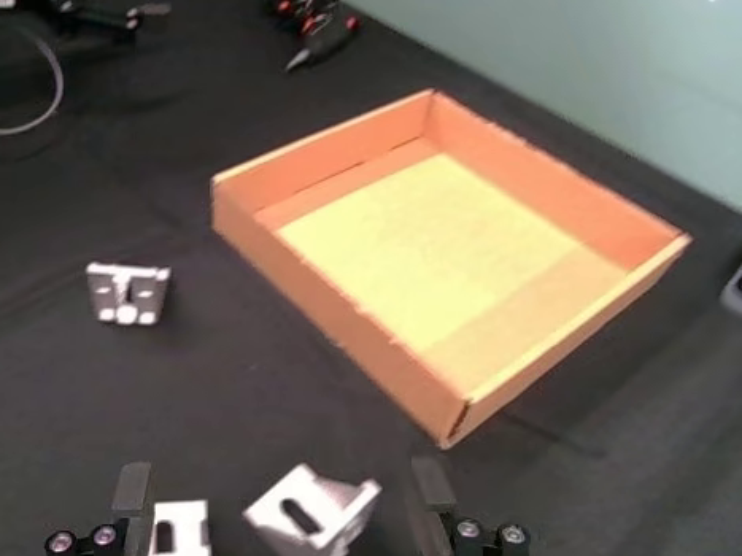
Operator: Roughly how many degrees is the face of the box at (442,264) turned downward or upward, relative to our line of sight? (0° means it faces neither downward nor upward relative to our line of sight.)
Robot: 47 degrees upward.
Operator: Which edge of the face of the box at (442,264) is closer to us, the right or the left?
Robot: The left edge.
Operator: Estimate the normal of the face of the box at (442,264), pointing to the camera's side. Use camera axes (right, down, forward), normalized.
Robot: x=0.20, y=-0.69, z=-0.70
